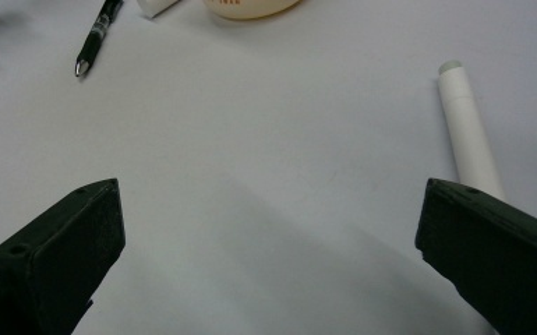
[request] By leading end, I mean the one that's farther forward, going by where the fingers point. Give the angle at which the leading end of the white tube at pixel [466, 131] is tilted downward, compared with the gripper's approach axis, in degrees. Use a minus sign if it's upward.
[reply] -41
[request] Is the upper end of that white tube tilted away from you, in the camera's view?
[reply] yes
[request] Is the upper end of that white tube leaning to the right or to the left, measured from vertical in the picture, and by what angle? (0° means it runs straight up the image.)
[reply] 16 degrees to the left
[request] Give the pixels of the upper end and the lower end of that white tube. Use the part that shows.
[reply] [446, 62] and [487, 202]
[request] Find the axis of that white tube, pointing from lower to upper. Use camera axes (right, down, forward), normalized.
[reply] [0.11, -0.84, 0.53]
